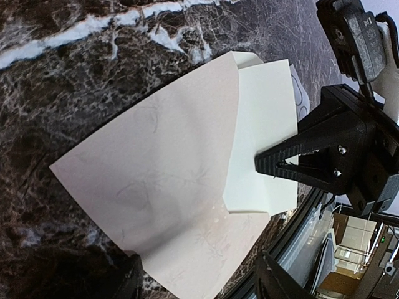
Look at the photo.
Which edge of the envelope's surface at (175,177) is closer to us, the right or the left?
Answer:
the left edge
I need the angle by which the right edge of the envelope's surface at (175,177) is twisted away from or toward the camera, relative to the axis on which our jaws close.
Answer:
44° away from the camera
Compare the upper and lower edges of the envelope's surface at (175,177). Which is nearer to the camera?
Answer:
the upper edge
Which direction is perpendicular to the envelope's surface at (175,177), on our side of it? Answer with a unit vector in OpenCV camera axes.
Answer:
(0.70, 0.14, -0.70)
